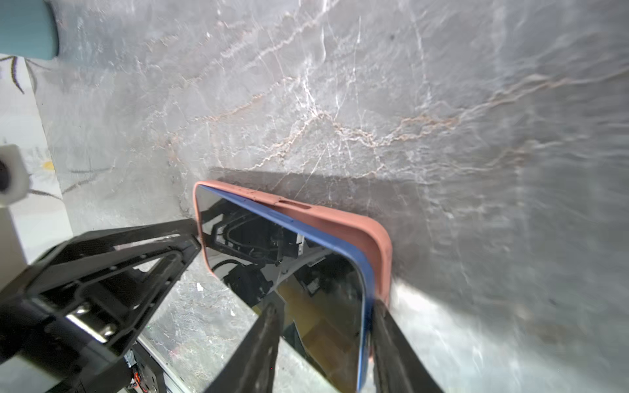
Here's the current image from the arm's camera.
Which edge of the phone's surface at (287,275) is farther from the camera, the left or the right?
The left edge
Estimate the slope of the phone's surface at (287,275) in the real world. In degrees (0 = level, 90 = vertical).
5 deg
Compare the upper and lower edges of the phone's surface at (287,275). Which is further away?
The lower edge
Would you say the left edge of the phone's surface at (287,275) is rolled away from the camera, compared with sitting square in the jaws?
Yes
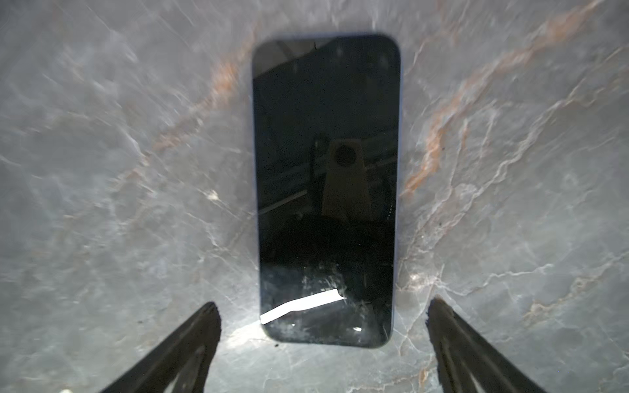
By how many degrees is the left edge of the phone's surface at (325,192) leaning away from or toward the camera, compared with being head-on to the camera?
Away from the camera by 5 deg
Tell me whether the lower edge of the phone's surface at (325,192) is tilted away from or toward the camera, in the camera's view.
Away from the camera
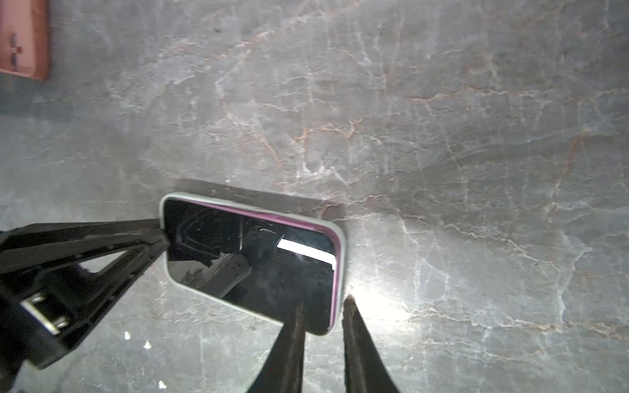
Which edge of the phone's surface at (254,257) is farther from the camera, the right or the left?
The left edge
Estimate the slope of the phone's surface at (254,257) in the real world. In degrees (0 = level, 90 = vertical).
1 deg
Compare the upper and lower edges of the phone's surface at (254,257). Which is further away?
The lower edge
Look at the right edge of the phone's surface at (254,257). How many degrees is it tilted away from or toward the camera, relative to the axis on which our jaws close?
Toward the camera by 18 deg
